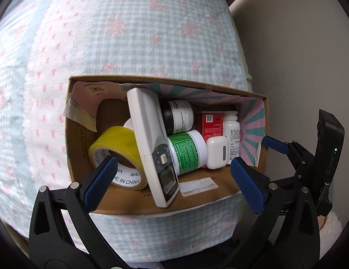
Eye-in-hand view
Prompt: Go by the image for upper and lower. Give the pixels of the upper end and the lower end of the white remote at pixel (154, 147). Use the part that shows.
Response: (142, 86) and (170, 206)

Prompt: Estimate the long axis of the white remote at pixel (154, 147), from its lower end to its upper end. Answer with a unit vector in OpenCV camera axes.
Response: x=-0.22, y=-0.97, z=-0.06

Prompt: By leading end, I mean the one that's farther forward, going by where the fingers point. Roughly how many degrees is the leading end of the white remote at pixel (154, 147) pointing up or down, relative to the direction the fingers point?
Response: 72 degrees up

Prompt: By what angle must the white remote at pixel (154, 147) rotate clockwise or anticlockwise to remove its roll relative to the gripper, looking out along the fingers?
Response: turn it 13 degrees clockwise

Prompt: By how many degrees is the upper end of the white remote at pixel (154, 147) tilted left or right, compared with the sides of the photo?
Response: 13 degrees left

